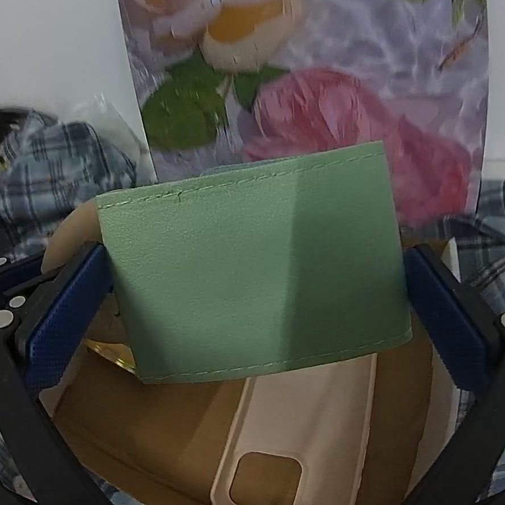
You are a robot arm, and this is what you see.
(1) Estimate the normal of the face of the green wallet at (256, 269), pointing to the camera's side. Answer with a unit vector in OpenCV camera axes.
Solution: x=-0.05, y=0.19, z=-0.98
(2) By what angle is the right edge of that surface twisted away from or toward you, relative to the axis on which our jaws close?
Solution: 3° toward me
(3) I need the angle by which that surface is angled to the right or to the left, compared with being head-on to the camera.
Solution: 2° to the left
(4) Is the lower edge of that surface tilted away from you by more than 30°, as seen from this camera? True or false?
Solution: false
